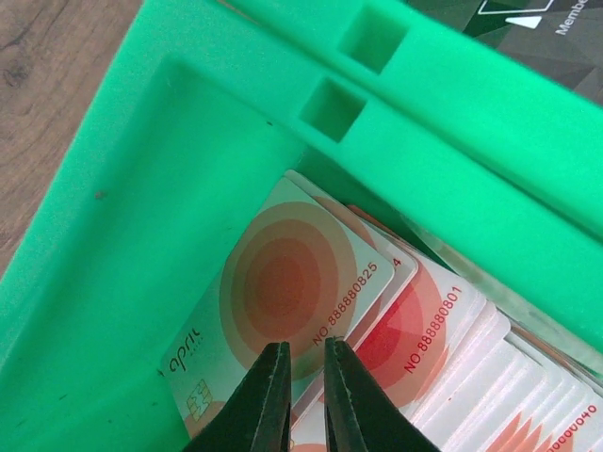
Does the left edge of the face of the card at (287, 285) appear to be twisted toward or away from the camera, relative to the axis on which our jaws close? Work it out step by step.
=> Normal (right, down, forward): [-0.42, -0.21, -0.88]
Line between the fingertips: [1.00, -0.01, -0.02]
Result: away
